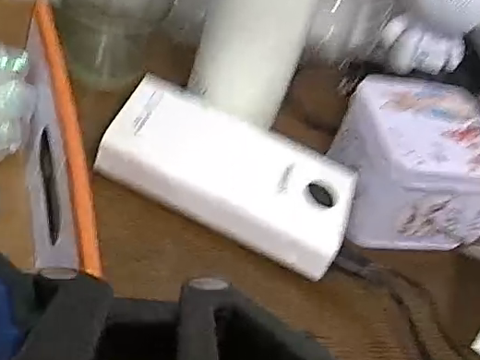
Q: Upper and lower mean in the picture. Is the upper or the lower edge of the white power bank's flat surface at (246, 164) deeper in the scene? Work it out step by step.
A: Normal (right, down, forward): (0.30, -0.65, -0.70)
Result: upper
